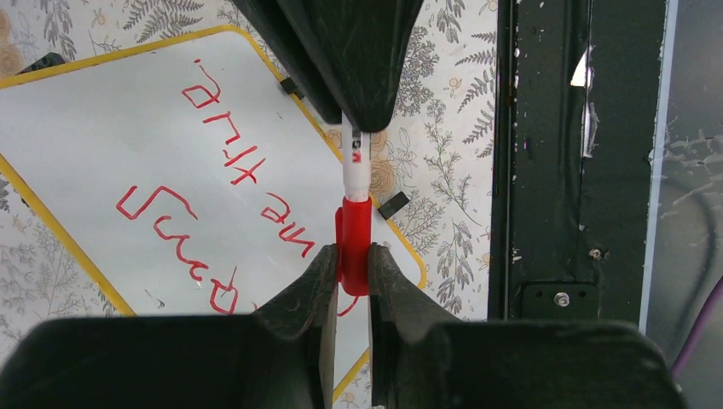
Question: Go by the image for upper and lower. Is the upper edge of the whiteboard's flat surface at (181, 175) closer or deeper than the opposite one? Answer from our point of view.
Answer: deeper

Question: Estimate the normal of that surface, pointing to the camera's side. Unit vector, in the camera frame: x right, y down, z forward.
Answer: [0.52, -0.34, -0.78]

